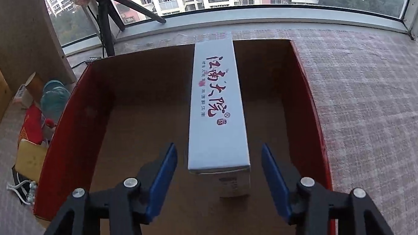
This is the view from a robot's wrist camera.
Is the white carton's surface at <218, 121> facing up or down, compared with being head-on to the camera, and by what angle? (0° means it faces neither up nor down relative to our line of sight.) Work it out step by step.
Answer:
Normal (right, down, forward): x=-0.15, y=-0.48, z=-0.86
Result: up by 28°
